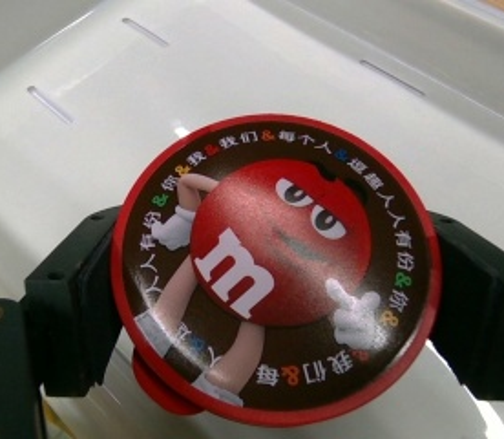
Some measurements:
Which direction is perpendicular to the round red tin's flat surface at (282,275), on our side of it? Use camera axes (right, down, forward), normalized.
x=0.04, y=-0.39, z=-0.92
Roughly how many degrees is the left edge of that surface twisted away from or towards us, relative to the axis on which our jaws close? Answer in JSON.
{"direction": "away", "degrees": 1}
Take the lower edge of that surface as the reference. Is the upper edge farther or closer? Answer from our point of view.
farther
